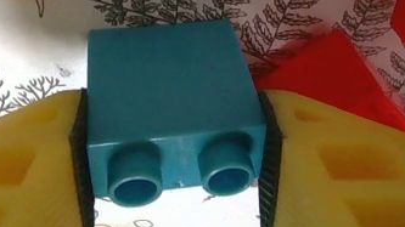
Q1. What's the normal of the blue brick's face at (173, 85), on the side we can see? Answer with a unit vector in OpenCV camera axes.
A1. x=0.03, y=-0.61, z=-0.79

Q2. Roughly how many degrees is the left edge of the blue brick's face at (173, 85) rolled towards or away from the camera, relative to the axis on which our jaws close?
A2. 0 deg

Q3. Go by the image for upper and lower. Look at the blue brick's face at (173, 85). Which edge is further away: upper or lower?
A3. Upper

